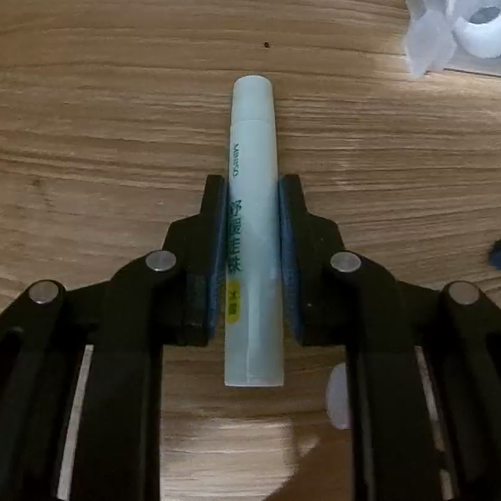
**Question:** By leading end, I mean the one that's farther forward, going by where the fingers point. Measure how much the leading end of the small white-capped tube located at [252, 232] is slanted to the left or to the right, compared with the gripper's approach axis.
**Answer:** 0°.

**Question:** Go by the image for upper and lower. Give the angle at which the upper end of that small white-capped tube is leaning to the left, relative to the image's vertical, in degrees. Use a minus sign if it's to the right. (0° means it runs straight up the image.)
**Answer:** 0

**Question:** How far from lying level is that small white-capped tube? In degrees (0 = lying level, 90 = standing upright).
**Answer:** 2°.

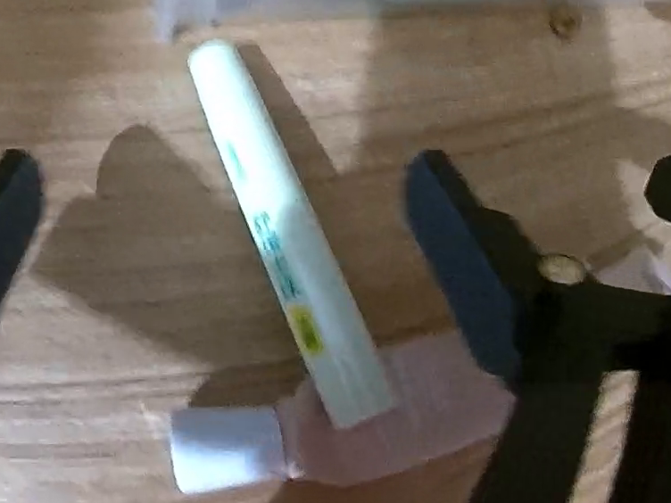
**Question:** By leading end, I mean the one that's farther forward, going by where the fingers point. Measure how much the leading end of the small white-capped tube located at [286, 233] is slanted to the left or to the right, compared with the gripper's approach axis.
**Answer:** 23° left.

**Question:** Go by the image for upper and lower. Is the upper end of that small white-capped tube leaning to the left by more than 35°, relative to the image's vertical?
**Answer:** No.

